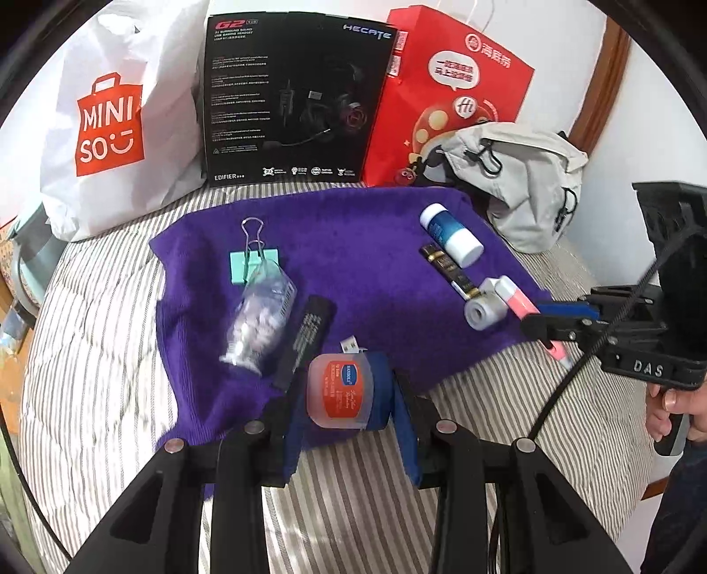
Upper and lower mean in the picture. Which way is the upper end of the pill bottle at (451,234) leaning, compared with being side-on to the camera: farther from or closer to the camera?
Farther.

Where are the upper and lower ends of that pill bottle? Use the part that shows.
(425,208) and (475,261)

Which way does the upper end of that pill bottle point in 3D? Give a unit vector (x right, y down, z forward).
[-0.46, -0.74, 0.48]

